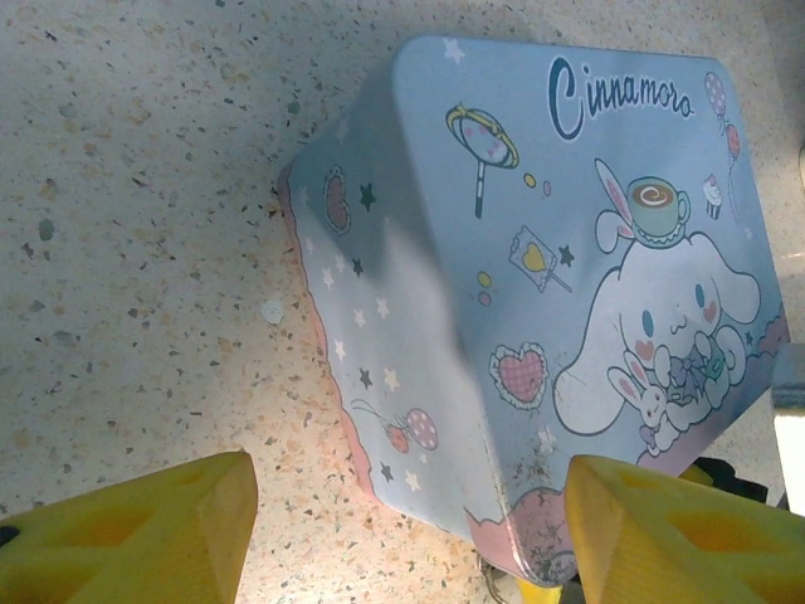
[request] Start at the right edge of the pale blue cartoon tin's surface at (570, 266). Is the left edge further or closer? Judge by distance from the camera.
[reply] Closer
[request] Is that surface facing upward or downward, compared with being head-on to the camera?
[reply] Upward
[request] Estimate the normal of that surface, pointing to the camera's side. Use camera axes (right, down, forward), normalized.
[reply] [0.53, -0.11, -0.84]
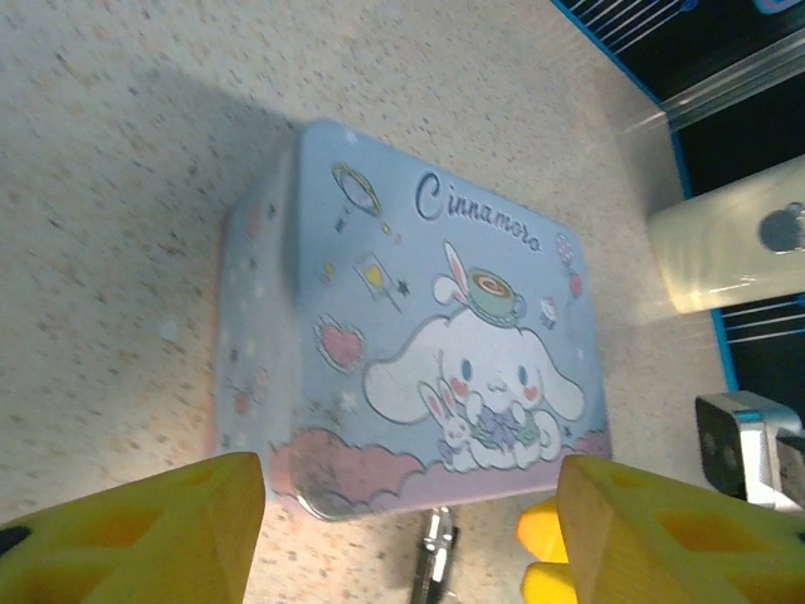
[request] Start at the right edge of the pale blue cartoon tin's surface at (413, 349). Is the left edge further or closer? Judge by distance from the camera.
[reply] Closer
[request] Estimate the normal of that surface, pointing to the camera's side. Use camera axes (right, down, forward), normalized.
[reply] [0.64, -0.24, -0.73]
